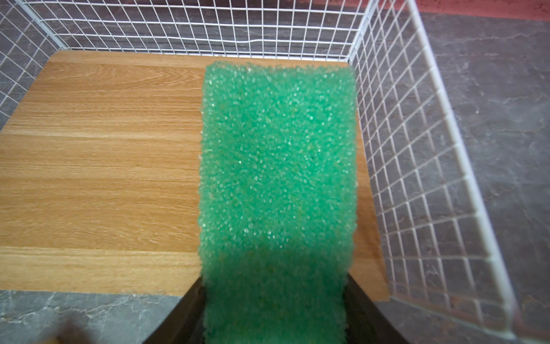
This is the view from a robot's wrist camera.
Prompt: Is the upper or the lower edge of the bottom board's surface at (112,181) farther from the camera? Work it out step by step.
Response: Normal (right, down, forward): (0.03, -0.38, -0.93)
Result: upper

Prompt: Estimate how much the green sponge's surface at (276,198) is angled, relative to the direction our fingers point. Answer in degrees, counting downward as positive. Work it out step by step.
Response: Normal (right, down, forward): (-0.01, -0.05, -1.00)
Fingers: (-0.03, -0.47, 0.88)
Result: -31

